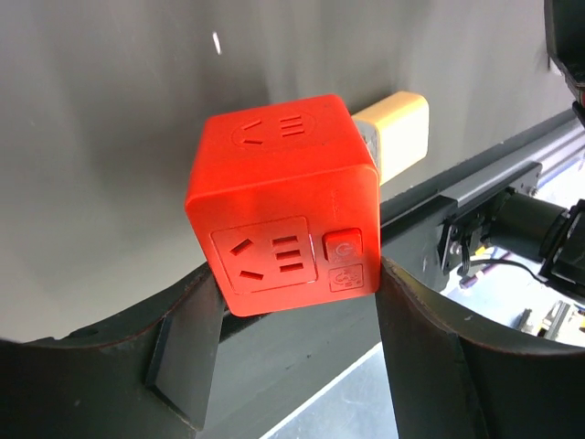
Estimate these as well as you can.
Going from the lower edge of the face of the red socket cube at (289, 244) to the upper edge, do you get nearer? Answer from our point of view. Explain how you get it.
Normal (right, down, forward): x=0.09, y=0.57, z=-0.81
Result: yes
